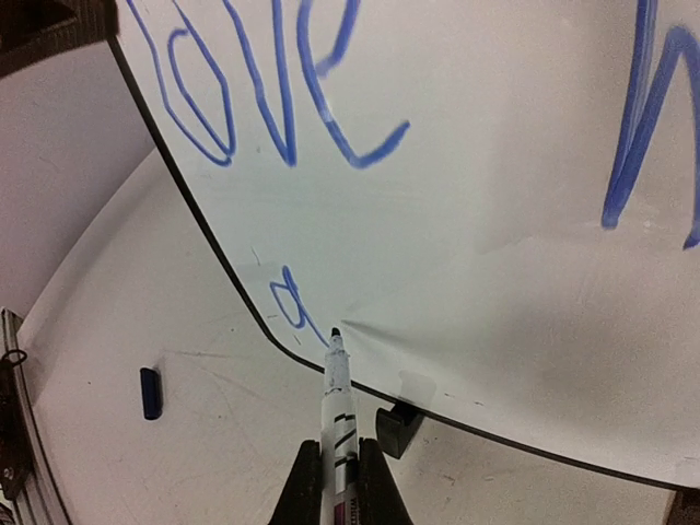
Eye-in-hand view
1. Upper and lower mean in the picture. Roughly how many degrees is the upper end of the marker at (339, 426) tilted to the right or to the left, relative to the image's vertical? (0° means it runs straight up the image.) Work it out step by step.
Ends: upper (338, 328); lower (340, 524)
Result: 1 degree left
